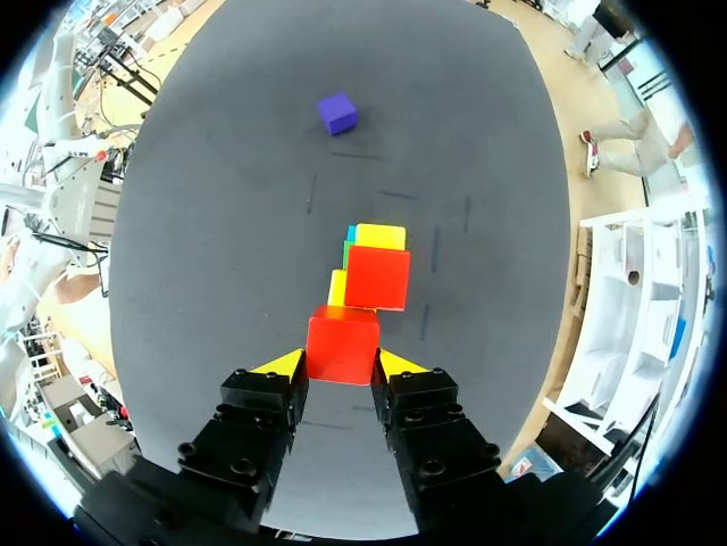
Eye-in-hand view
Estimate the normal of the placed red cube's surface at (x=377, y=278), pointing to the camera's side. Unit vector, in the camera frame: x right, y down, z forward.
x=0.04, y=0.06, z=-1.00
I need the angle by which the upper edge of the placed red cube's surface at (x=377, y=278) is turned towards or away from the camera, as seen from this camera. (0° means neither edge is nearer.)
towards by 4 deg
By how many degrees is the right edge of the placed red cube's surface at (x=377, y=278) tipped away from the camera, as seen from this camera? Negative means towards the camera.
6
